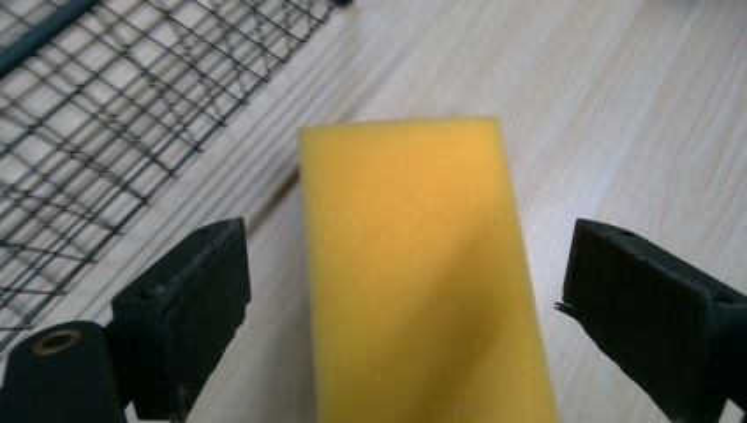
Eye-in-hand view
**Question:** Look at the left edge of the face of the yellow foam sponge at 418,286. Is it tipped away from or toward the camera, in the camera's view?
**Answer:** toward the camera

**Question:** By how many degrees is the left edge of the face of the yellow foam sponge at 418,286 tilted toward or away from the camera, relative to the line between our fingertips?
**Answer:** toward the camera by 5 degrees

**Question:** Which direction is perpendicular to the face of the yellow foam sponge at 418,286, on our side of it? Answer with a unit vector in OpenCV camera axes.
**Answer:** x=0.09, y=-0.24, z=-0.97

